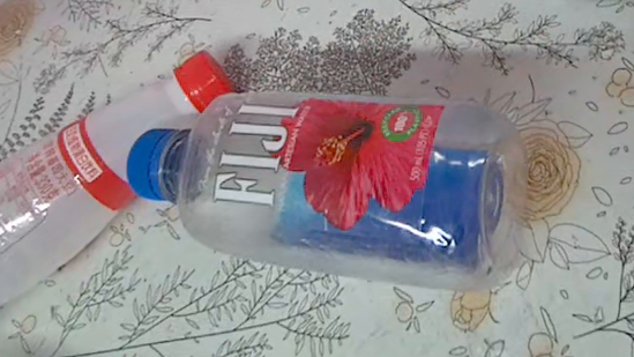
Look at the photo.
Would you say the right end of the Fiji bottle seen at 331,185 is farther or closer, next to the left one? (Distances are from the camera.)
Closer.
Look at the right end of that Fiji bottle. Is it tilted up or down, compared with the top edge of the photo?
Down.
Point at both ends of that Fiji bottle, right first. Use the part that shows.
520,213 and 128,155
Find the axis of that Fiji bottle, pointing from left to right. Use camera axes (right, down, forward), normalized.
x=0.83, y=0.13, z=-0.54
